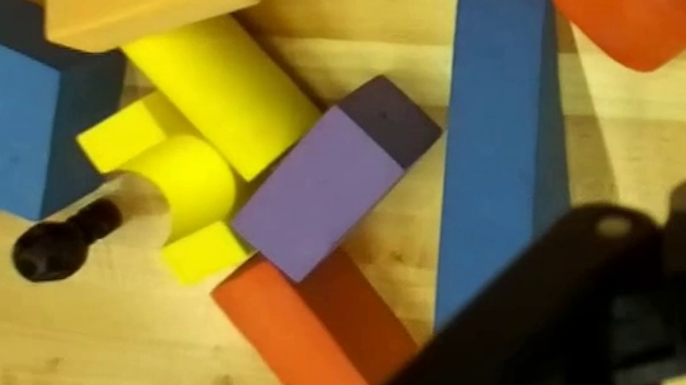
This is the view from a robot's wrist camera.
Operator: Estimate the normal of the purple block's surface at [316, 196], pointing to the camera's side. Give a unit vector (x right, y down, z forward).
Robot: [-0.47, 0.42, -0.78]
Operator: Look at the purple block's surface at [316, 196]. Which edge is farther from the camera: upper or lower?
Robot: lower
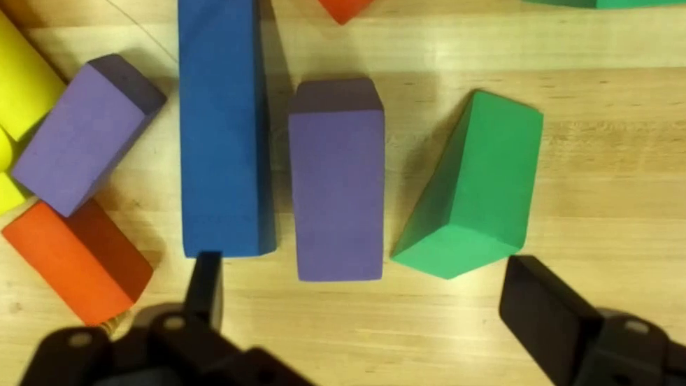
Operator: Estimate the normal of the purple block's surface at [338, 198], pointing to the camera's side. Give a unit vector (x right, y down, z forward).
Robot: [0.02, 0.36, -0.93]
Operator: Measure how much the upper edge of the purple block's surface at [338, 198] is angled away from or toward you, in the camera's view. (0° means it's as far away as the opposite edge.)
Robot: toward by 22°
